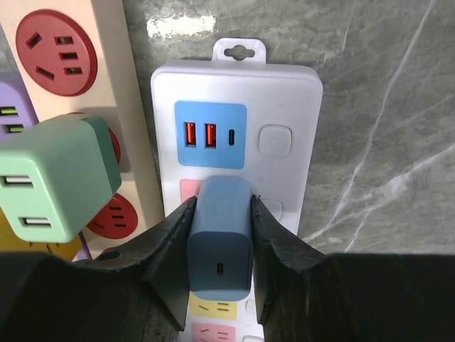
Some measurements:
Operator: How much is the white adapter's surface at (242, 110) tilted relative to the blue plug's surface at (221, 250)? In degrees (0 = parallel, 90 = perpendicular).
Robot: 5 degrees
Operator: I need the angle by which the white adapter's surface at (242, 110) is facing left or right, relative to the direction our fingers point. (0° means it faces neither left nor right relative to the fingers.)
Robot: 5 degrees left
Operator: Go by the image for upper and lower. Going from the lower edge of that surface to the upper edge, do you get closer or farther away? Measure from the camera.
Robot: closer
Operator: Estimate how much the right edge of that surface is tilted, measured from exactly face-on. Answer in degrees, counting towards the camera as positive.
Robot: 4
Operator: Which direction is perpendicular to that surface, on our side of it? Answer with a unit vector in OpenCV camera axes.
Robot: x=-0.11, y=0.48, z=-0.87
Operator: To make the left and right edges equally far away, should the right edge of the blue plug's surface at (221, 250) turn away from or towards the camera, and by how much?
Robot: turn it 5 degrees away from the camera
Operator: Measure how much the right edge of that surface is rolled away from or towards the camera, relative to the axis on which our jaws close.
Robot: 1 degree towards
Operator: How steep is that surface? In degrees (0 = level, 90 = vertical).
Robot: 5 degrees
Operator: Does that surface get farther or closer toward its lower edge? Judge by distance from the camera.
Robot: farther
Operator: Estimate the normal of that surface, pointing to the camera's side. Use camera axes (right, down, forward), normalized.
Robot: x=-0.05, y=0.43, z=-0.90
